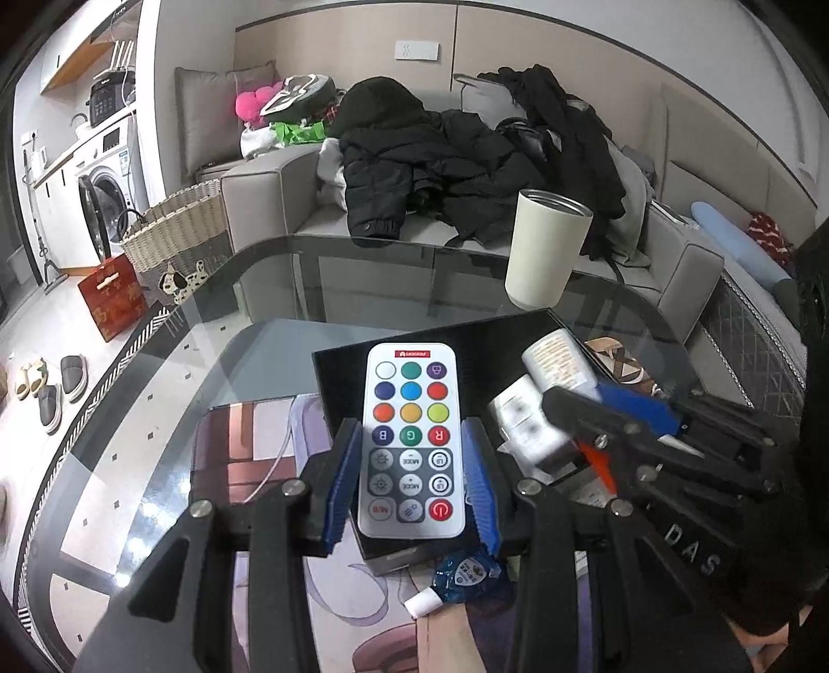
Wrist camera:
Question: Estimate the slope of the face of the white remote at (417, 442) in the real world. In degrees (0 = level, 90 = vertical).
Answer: 18 degrees

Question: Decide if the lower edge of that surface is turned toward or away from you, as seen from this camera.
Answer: toward

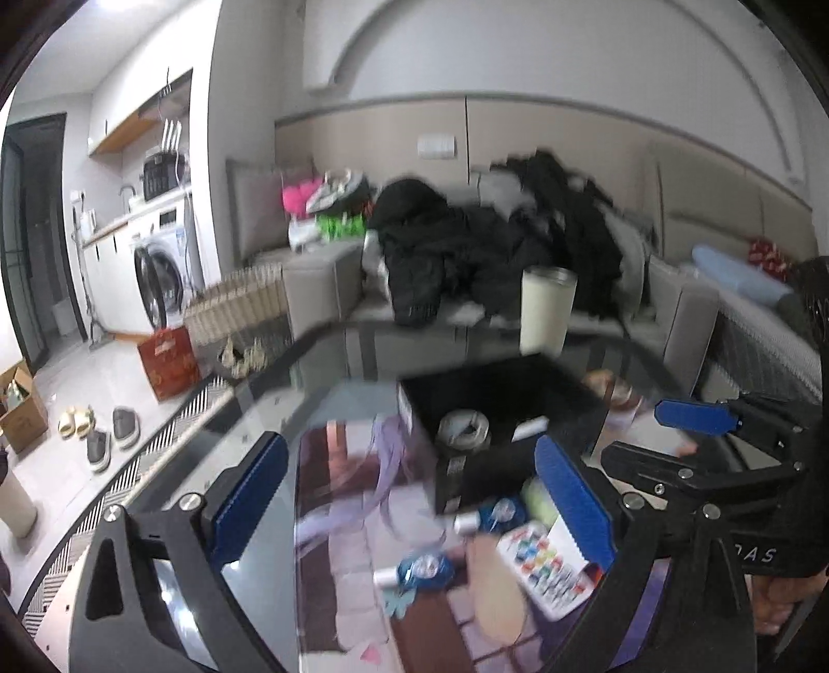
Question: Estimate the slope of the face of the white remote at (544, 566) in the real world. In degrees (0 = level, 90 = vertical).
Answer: 2 degrees

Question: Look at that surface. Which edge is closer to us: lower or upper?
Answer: lower

